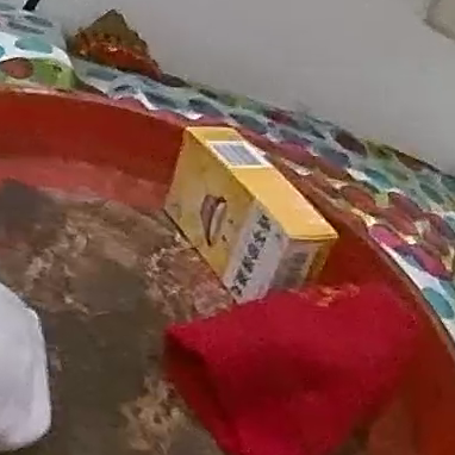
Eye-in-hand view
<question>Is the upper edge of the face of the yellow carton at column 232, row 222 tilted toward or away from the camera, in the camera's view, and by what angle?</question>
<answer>Toward the camera by 6°.</answer>
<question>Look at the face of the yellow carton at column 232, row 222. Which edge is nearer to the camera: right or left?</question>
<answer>The right edge.</answer>
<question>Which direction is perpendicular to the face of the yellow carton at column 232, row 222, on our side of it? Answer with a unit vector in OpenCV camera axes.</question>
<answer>(-0.78, 0.07, -0.63)</answer>
